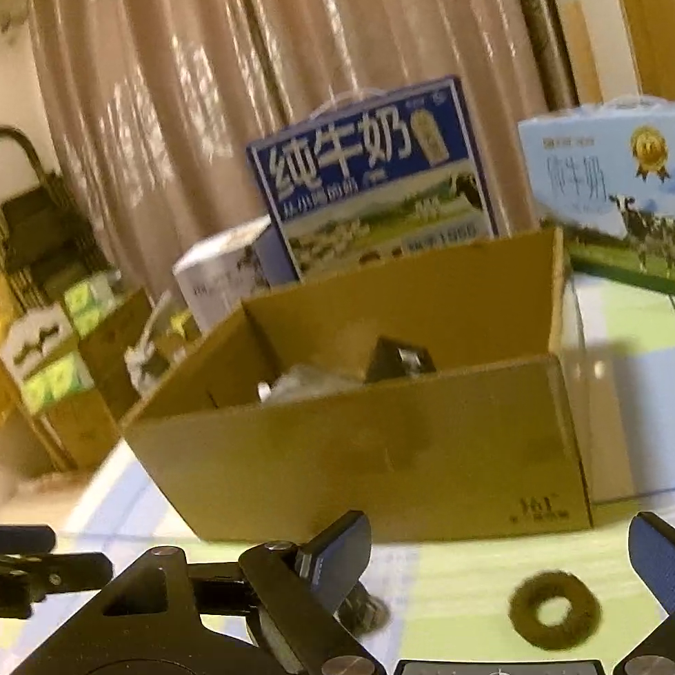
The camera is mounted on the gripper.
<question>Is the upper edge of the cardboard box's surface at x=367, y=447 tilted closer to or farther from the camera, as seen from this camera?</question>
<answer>closer</answer>
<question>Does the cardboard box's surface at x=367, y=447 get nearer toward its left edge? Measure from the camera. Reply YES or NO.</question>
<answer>NO</answer>
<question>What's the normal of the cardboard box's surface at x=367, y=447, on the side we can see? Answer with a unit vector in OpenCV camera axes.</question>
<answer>[-0.35, 0.51, -0.79]</answer>
